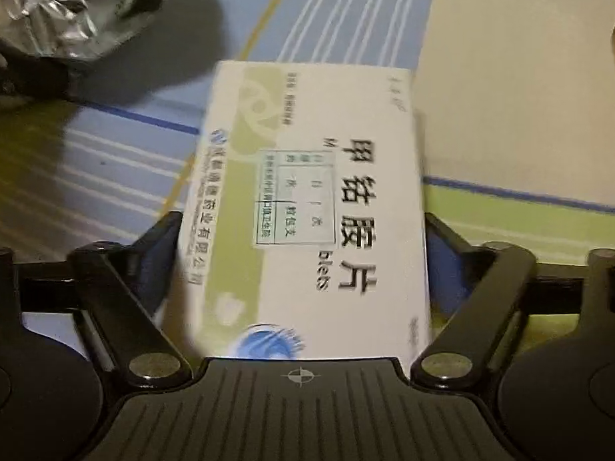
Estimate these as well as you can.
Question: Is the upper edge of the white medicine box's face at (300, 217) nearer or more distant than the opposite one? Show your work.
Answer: Normal (right, down, forward): (-0.01, -0.41, -0.91)
Result: more distant

